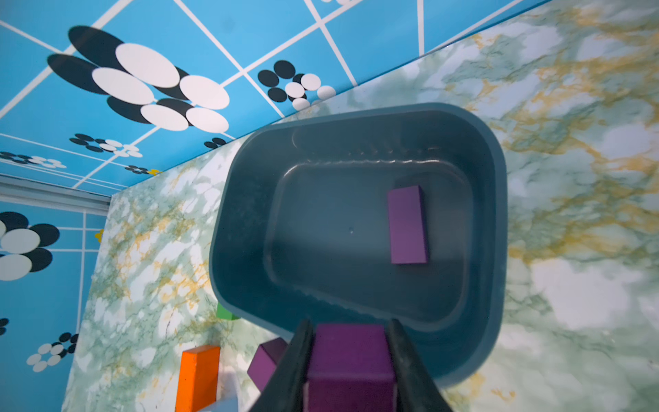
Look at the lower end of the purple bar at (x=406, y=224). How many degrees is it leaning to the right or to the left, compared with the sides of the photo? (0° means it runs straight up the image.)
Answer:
Right by 5°.
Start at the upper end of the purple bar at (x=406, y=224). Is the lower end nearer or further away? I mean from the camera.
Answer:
Nearer.
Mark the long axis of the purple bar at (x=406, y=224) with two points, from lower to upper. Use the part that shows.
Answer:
(x=410, y=263) and (x=403, y=186)
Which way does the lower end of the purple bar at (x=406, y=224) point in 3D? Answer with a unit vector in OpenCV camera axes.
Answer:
x=0.01, y=0.97, z=-0.24
